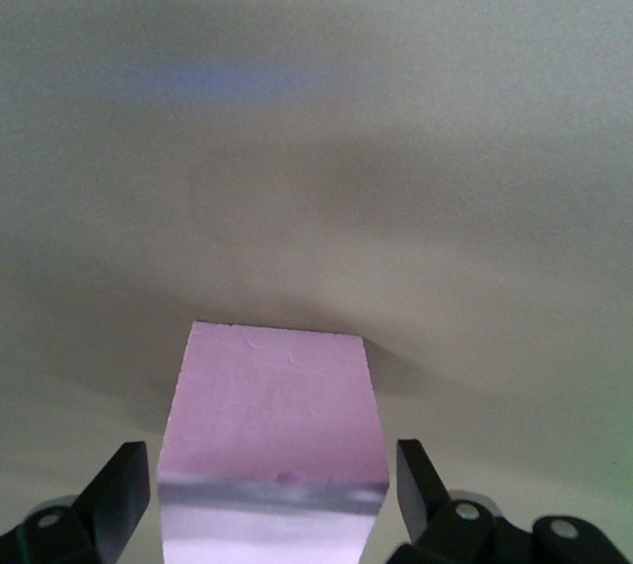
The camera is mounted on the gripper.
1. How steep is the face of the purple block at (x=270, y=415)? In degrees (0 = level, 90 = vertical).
88°.
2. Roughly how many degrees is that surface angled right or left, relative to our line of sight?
4° right.
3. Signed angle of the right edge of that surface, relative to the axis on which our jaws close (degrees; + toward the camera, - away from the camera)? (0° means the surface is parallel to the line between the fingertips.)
-6
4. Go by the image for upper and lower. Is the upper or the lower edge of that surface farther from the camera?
Upper.
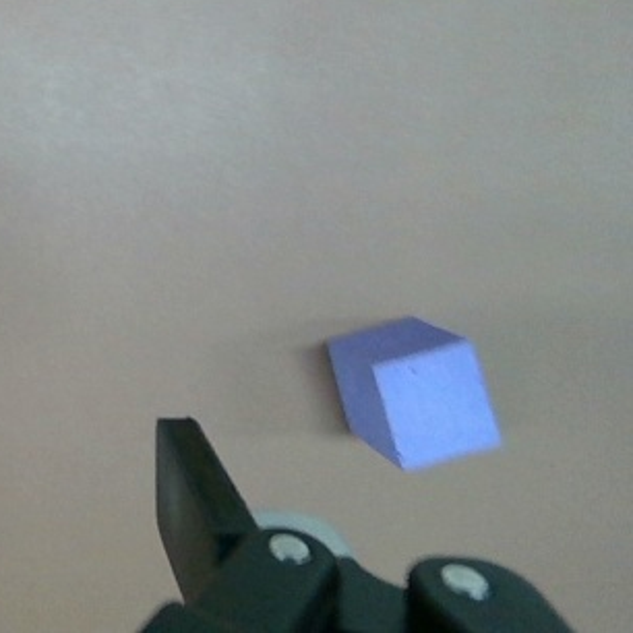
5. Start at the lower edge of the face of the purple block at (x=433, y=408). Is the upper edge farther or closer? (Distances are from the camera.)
Closer.
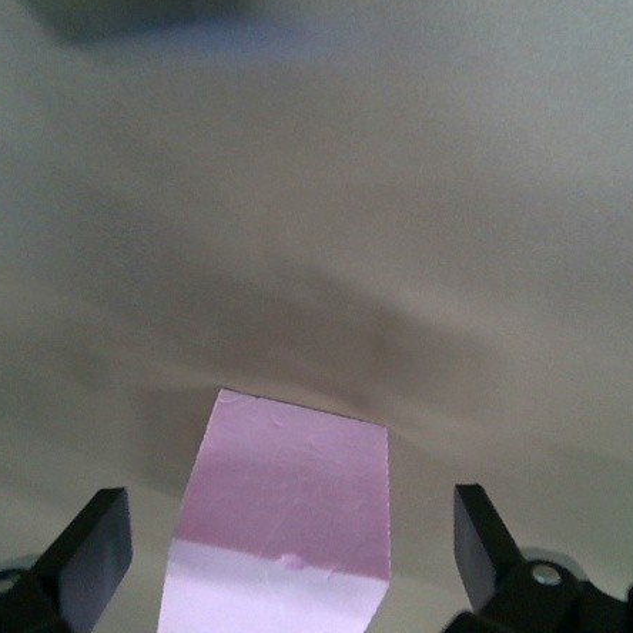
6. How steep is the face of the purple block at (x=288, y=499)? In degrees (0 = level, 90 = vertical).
86°.
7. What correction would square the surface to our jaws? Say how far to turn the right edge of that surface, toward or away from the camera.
Turn it 12° toward the camera.
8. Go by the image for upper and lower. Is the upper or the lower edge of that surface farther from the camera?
Upper.
